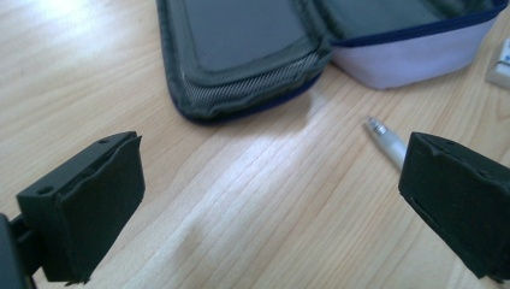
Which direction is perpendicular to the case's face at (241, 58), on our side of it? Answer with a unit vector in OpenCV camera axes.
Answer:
x=-0.20, y=-0.41, z=-0.89
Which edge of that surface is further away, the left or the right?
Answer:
The left edge
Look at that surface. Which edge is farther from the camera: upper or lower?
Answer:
The upper edge
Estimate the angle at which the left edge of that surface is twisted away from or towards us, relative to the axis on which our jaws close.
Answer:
12 degrees away from us
